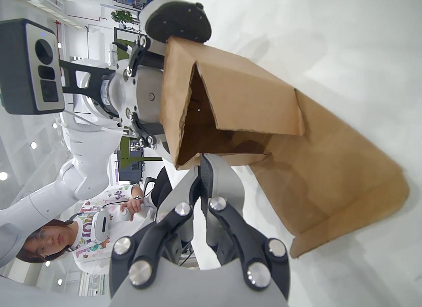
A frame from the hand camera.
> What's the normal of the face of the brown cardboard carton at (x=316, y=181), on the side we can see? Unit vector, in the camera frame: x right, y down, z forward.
[-0.90, 0.02, -0.43]
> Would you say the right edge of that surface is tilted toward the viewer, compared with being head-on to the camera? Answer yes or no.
Yes.
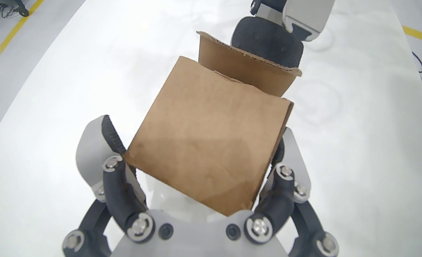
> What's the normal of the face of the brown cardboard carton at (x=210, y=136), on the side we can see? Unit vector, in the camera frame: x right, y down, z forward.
[0.06, -0.30, -0.95]
